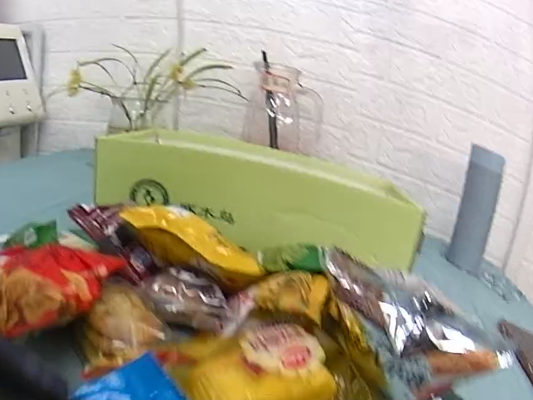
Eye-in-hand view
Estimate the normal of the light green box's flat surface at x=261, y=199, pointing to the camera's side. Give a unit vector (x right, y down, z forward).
(-0.10, 0.16, -0.98)
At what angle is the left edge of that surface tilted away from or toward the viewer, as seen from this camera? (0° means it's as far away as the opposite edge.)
6° away
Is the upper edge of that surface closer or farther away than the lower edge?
Closer
